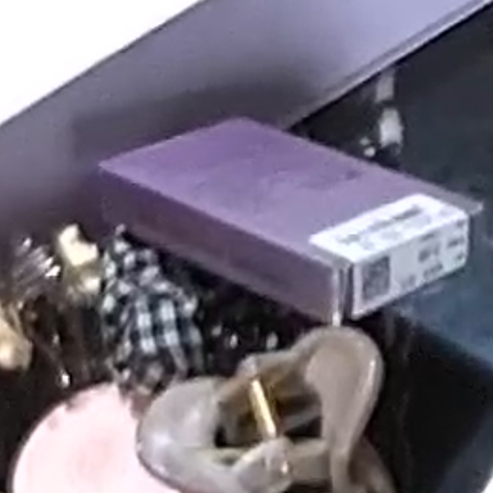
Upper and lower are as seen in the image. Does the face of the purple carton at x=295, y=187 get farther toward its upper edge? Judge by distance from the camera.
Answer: Yes
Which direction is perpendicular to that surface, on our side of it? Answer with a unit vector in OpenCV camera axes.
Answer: [-0.05, -0.90, -0.42]
